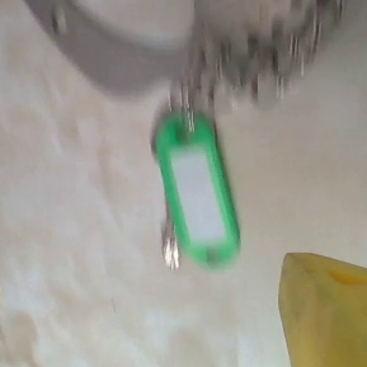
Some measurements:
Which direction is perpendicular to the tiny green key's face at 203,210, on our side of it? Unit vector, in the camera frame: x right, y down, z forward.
[-0.58, 0.19, -0.79]
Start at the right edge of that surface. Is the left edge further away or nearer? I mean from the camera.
Further away
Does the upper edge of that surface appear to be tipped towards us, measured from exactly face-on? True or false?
True
